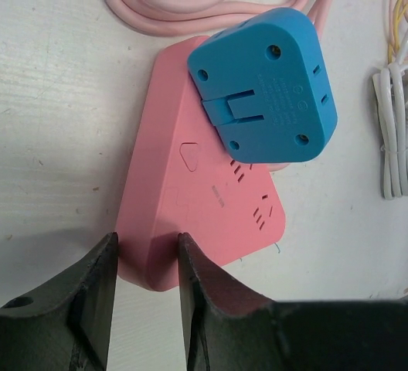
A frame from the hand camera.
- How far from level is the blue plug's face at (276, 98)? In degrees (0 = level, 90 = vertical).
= 79 degrees
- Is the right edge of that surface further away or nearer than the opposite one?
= nearer
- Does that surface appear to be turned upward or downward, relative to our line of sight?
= downward
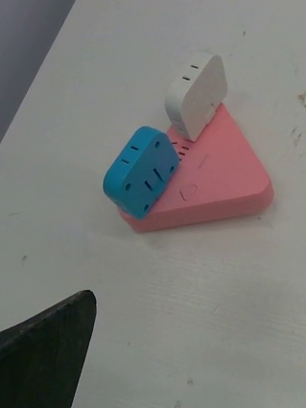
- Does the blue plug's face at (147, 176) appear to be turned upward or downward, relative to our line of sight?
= downward
